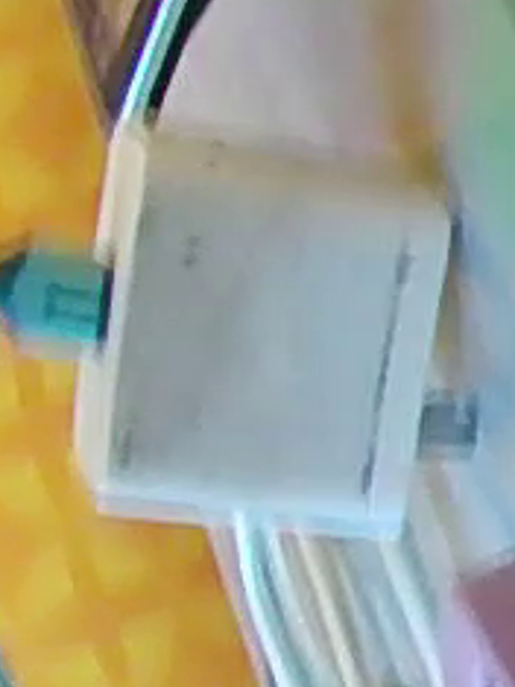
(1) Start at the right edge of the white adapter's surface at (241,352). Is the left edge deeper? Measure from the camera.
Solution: No
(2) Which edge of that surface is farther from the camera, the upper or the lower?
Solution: Lower
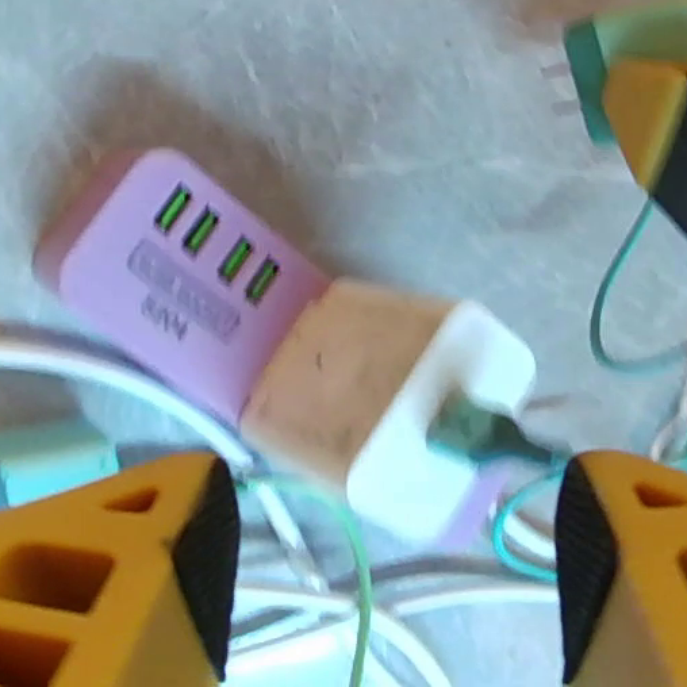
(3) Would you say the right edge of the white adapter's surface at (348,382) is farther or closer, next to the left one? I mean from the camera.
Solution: Closer
